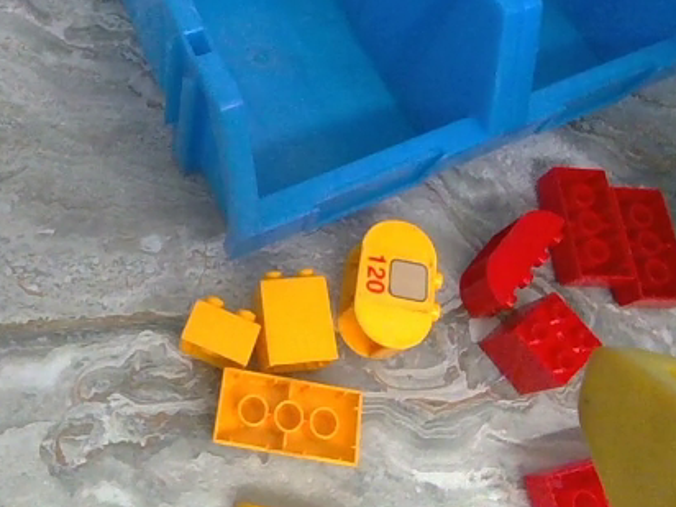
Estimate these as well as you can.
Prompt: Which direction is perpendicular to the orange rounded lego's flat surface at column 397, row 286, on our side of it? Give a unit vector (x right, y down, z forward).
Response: [0.25, -0.30, -0.92]

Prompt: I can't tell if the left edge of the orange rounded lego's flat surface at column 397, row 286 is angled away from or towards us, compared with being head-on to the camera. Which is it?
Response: towards

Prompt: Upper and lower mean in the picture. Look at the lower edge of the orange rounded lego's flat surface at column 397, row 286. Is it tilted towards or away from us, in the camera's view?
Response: towards

